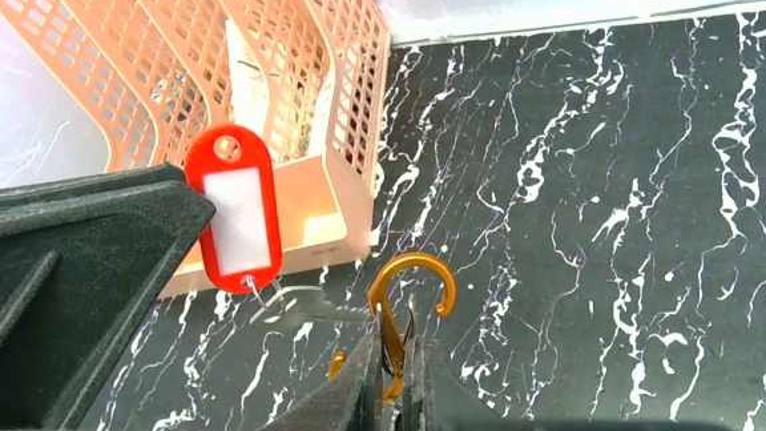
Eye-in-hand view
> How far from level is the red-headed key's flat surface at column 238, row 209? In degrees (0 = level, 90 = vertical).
71 degrees
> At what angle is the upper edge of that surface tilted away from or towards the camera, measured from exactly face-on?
Towards the camera by 16 degrees
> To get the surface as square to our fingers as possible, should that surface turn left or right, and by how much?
Turn it left by 26 degrees
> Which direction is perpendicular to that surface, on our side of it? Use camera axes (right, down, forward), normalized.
[0.36, 0.28, -0.89]
